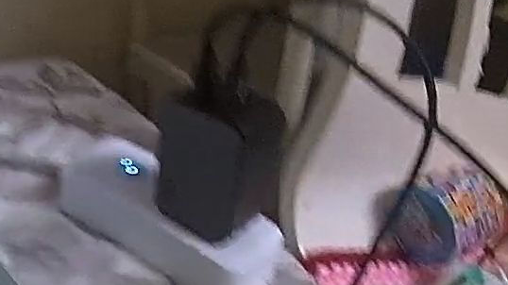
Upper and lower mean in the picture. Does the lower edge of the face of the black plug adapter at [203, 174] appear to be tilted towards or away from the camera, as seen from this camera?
Away

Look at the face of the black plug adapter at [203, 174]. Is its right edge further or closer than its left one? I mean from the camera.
Closer

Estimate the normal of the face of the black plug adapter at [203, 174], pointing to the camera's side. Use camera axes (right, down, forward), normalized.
x=-0.47, y=0.37, z=-0.80

